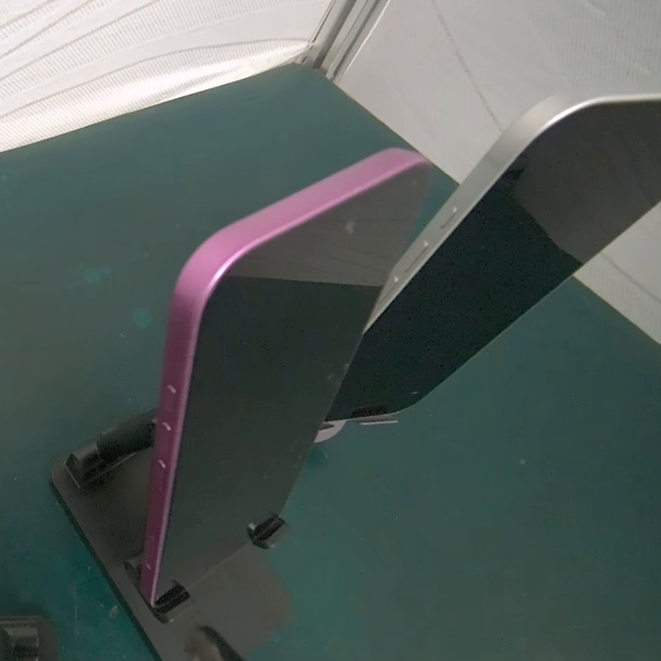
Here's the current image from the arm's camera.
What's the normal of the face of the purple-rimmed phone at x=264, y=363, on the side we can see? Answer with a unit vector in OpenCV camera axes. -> [0.79, 0.52, -0.34]
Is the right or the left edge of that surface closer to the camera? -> Left.
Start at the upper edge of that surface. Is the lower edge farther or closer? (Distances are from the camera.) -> Farther.
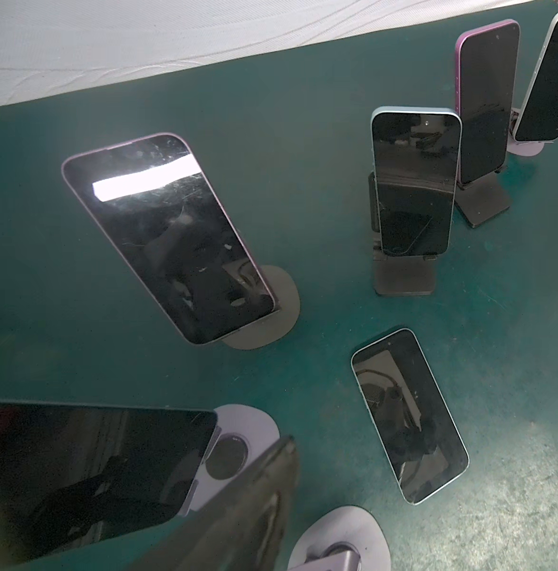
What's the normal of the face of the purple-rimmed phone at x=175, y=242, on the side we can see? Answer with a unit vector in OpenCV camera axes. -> [0.03, 0.35, -0.94]
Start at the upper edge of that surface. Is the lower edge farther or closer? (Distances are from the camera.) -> Farther.
